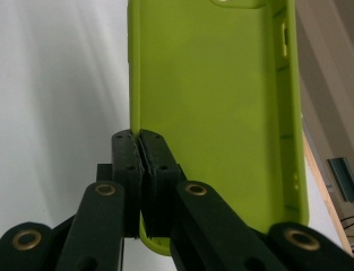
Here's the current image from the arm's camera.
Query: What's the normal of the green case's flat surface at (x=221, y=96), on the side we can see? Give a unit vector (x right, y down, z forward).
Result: x=0.26, y=-0.04, z=-0.97
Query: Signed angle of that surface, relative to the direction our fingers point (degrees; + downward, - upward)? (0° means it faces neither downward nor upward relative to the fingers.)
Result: -20
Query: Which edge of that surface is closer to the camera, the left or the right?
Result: Left
